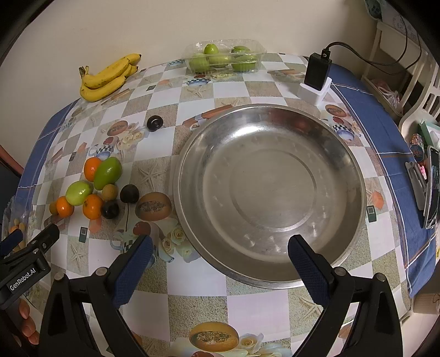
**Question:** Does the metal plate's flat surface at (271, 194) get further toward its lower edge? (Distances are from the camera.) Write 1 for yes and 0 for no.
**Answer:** 0

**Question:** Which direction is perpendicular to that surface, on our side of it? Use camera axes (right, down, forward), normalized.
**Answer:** [-0.08, -0.45, -0.89]

